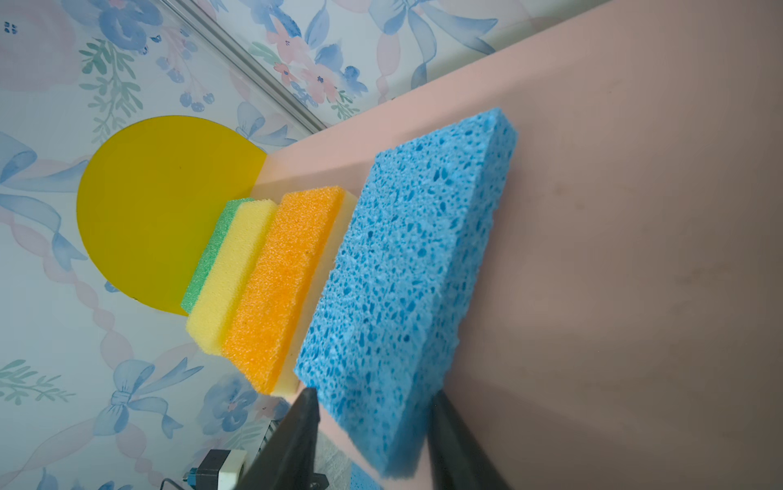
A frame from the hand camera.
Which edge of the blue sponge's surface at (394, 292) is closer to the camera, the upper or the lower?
lower
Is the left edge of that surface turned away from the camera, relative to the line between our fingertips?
yep
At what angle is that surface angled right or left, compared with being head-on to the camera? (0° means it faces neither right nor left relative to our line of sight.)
left by 41 degrees
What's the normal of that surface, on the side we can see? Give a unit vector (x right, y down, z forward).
[-0.64, -0.38, -0.67]
